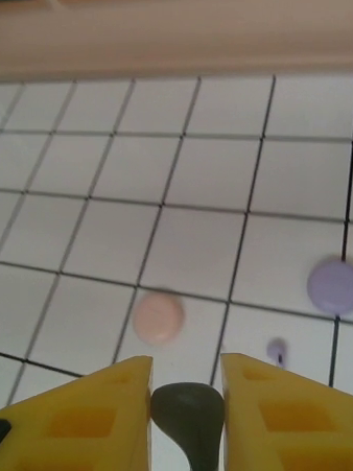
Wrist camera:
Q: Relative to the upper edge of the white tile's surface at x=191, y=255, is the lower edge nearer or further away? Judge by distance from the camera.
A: nearer
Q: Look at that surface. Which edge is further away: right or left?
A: left
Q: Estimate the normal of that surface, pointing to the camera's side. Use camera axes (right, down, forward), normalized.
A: x=-0.28, y=-0.44, z=-0.85
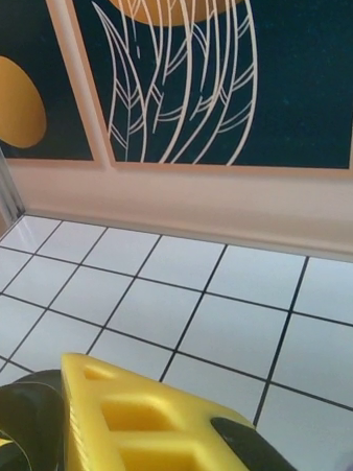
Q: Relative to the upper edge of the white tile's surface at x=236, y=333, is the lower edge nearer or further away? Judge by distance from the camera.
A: nearer
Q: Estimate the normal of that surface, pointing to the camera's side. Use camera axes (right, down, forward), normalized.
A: x=-0.14, y=-0.76, z=-0.64
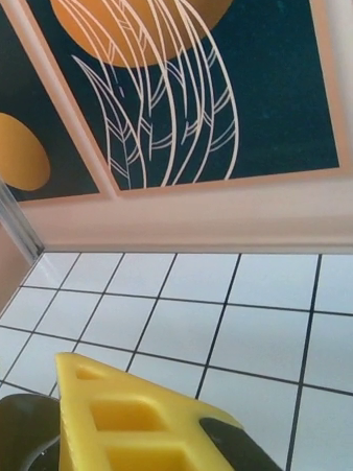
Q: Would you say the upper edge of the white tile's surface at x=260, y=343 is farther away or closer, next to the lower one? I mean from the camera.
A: farther away
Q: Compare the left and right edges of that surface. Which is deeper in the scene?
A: left
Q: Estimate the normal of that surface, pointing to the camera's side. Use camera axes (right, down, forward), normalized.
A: x=-0.30, y=-0.73, z=-0.61
